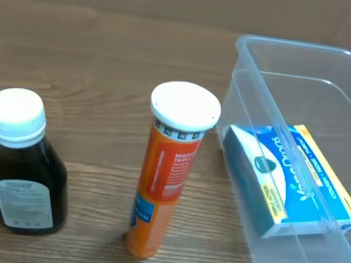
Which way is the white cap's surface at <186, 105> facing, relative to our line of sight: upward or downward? Up.
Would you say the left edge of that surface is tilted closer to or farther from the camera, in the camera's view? Closer.
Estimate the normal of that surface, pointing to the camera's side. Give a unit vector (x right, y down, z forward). [0.20, -0.71, -0.67]
